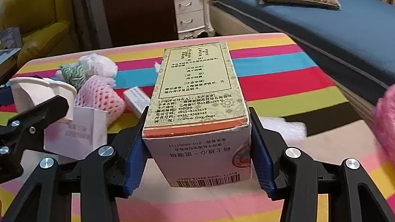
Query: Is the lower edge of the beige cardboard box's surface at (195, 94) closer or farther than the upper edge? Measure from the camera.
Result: Closer.
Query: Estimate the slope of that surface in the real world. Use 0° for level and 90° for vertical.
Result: 5 degrees.
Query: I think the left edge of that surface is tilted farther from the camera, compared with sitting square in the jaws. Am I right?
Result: Yep.
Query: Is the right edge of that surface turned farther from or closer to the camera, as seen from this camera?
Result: Closer to the camera.
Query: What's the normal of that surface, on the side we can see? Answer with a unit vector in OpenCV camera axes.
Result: x=-0.16, y=-0.72, z=-0.68
